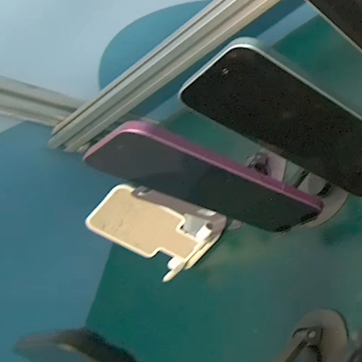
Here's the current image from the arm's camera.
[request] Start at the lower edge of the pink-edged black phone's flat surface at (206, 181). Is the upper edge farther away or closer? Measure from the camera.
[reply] Closer.
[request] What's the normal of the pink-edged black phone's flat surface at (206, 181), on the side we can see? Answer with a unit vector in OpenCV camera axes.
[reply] (-0.32, 0.85, -0.42)
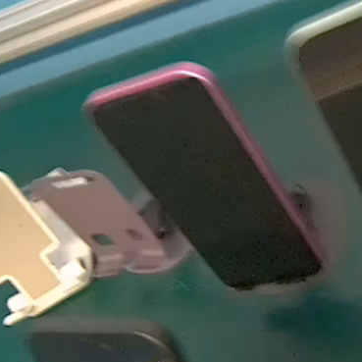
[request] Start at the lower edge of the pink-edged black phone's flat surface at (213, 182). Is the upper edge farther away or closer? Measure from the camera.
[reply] Closer.
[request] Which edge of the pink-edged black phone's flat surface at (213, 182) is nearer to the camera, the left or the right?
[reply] Right.
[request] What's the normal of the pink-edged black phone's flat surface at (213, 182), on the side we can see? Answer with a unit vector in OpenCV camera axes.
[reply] (-0.28, 0.71, -0.65)
